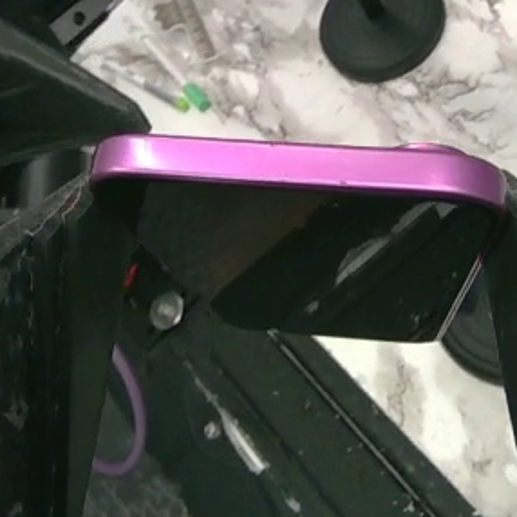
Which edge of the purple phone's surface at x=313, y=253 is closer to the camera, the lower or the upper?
upper
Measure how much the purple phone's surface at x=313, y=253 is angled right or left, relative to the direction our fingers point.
left by 4 degrees
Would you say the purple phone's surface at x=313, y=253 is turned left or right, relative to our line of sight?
left
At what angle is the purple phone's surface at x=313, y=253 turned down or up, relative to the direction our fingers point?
down by 5 degrees
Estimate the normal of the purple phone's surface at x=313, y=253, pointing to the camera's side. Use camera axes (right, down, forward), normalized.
x=-0.11, y=0.93, z=-0.36
